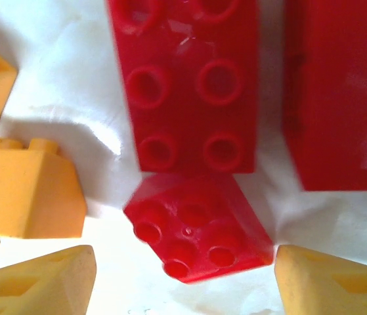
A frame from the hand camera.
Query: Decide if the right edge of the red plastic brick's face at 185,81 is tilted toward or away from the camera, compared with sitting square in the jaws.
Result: toward
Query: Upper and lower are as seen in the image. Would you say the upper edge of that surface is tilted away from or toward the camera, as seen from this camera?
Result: toward
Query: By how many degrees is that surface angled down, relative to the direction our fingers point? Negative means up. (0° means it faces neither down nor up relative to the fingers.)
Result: 2
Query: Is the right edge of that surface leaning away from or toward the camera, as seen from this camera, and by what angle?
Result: 12° toward
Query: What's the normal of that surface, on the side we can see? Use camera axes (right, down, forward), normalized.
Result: (-0.21, 0.45, -0.87)
